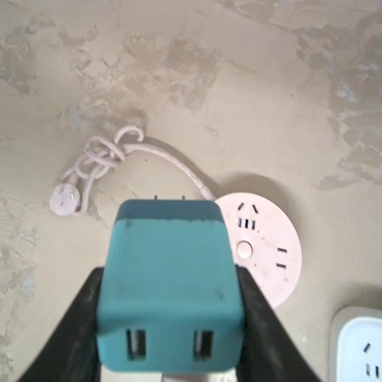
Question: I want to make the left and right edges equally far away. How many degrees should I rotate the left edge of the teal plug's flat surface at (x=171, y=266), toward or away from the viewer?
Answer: turn it away from the viewer by 2°

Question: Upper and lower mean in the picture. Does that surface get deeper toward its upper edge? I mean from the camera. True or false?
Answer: true

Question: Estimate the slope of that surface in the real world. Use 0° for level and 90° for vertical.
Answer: 53°

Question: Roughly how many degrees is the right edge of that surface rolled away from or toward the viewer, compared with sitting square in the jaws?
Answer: away by 1°

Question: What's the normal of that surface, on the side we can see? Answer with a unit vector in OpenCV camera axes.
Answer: (0.06, -0.79, -0.60)

